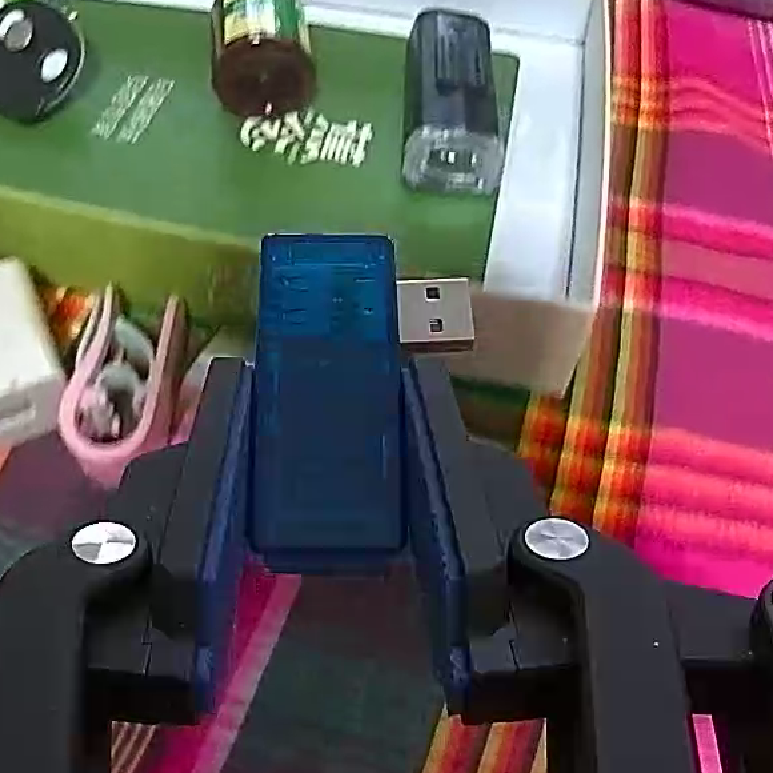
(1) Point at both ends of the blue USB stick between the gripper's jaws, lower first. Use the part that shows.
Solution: column 321, row 573 and column 331, row 236
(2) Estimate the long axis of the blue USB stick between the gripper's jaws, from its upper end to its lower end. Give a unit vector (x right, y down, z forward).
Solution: [0.01, 0.91, -0.42]
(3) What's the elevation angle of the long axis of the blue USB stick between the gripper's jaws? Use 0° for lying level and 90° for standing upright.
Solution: 6 degrees
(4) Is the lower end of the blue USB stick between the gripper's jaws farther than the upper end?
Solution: no
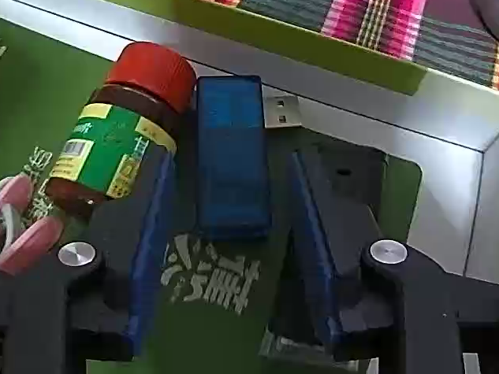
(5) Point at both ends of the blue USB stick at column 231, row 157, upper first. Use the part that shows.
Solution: column 226, row 75 and column 237, row 240
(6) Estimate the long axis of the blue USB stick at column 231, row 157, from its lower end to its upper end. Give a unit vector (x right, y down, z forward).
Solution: [-0.08, -0.95, 0.31]
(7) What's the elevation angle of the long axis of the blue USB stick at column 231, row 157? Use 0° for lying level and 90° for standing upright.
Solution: 3 degrees
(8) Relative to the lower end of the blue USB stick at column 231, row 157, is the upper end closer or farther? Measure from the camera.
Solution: farther
